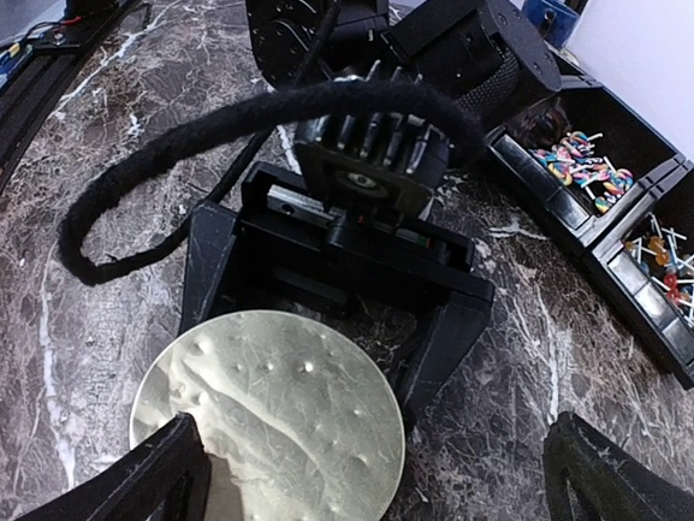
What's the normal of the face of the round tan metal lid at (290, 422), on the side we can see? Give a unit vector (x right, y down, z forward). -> (0.18, -0.65, -0.73)
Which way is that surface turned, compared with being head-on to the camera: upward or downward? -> Up.
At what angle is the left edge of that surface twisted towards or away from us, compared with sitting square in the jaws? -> Towards by 14°.
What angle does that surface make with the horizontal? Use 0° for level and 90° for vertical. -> 5°.
